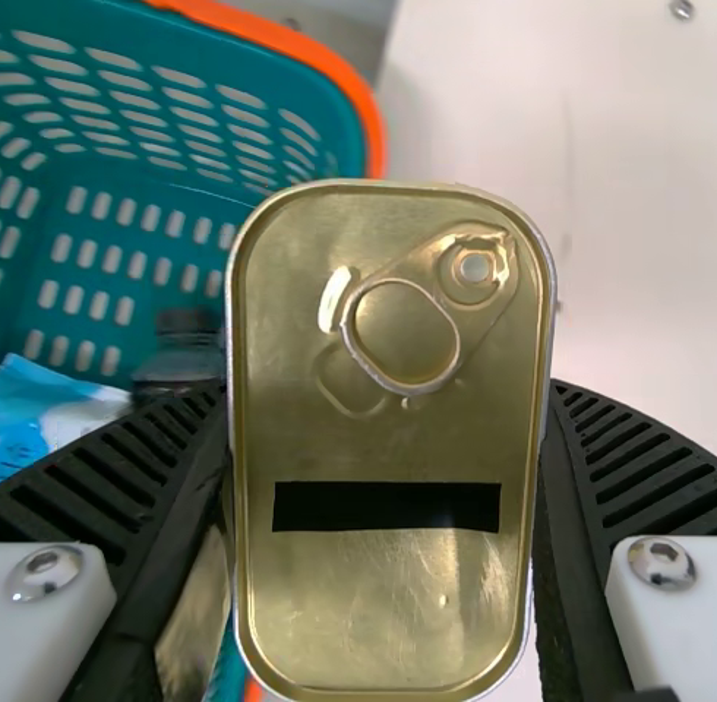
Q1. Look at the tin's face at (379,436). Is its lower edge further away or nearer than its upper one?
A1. Further away

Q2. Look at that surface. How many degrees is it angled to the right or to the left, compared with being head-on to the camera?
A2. 1 degree left

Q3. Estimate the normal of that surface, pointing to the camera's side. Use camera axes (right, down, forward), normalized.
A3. x=-0.06, y=0.12, z=-0.99

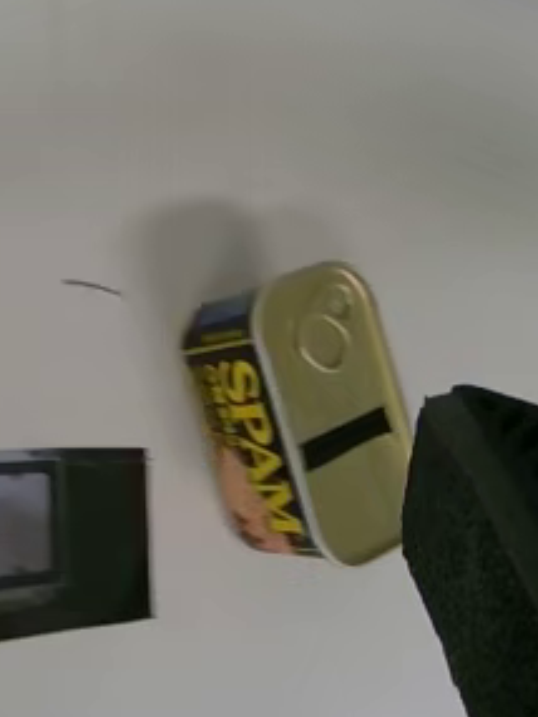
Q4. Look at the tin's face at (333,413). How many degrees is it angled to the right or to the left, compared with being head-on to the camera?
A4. 36 degrees right

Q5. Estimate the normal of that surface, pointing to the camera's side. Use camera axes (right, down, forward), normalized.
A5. x=0.54, y=-0.06, z=-0.84

